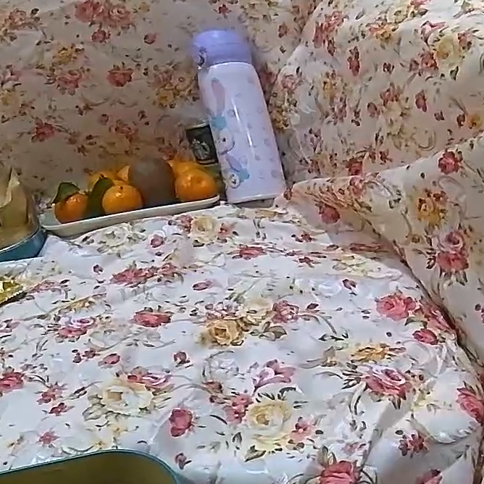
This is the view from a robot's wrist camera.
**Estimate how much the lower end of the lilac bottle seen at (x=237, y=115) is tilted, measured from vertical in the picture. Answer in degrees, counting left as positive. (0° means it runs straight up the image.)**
-15

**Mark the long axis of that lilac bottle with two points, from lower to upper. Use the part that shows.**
(x=258, y=204) and (x=212, y=29)

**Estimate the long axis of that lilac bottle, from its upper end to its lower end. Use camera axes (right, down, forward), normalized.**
[0.16, 0.99, 0.03]

